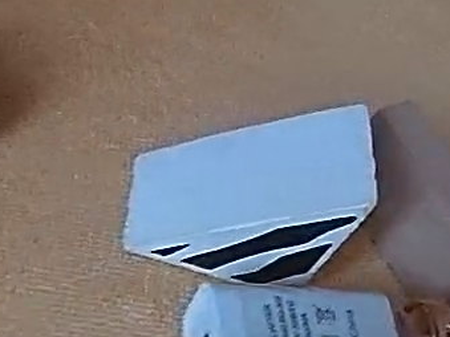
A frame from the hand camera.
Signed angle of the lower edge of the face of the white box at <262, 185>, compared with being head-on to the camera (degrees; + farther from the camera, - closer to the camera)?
-40
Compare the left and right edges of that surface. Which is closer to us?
Right
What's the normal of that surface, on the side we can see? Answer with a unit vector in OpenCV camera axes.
x=-0.41, y=-0.60, z=-0.68
